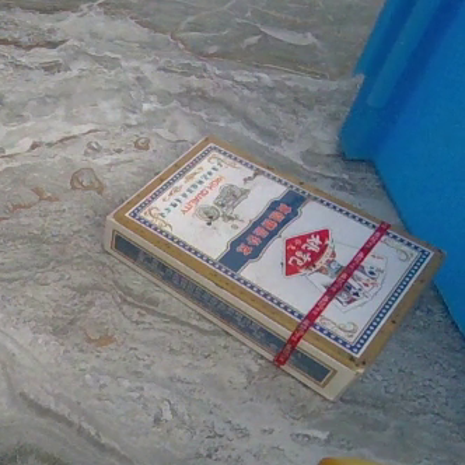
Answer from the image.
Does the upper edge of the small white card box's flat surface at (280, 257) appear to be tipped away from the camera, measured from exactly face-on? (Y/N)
Y
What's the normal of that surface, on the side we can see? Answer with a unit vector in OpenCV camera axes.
(0.21, -0.68, -0.71)
